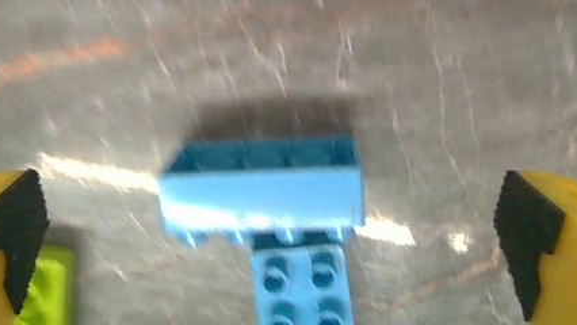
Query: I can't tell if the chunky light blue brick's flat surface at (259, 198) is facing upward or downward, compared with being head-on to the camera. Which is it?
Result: Downward
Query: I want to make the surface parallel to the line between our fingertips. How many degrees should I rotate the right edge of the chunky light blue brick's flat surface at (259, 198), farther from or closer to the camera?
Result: Turn it farther from the camera by 5°
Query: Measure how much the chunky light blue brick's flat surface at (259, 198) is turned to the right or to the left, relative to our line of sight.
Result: To the left by 6°
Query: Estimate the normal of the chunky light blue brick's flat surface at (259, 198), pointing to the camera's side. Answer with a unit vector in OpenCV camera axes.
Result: x=-0.05, y=0.34, z=-0.94
